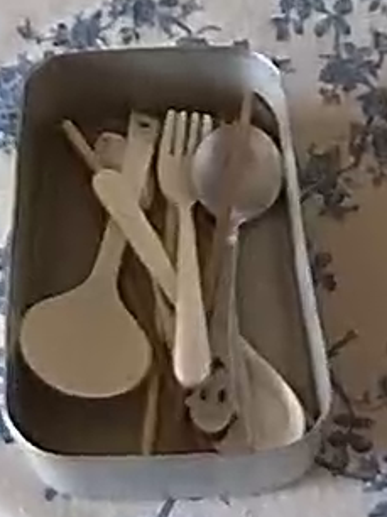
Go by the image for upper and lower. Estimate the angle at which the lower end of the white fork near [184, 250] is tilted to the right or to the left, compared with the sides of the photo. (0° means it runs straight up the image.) 5° to the right
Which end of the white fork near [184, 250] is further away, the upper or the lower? the upper end
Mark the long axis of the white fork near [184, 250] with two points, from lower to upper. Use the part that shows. [198, 387] and [172, 112]
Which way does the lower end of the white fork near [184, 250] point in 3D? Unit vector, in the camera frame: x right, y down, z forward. (0.07, 0.79, -0.61)
